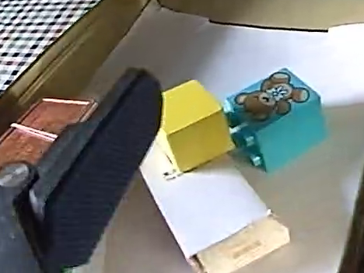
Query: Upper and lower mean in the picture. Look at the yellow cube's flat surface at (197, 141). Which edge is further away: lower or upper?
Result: lower
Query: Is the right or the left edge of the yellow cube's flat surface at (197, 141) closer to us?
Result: left
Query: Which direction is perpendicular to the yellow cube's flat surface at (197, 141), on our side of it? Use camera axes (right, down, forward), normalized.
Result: x=0.29, y=0.51, z=-0.81
